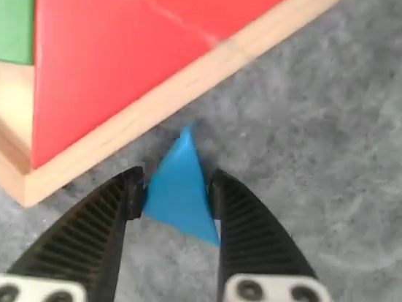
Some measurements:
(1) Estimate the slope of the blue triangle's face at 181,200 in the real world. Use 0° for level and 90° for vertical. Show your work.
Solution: Normal (right, down, forward): (-0.03, 0.48, -0.88)
Up: (0.14, 0.44, -0.88)
Result: 10 deg
